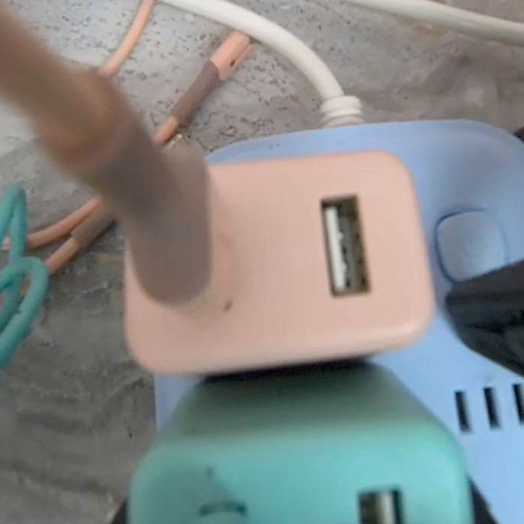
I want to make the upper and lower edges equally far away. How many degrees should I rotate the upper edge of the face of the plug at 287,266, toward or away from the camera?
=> Turn it toward the camera by 6°.
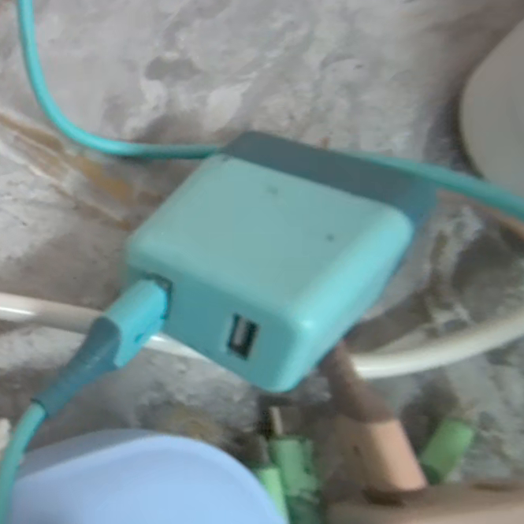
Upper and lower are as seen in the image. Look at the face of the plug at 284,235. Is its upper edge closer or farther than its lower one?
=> Farther.
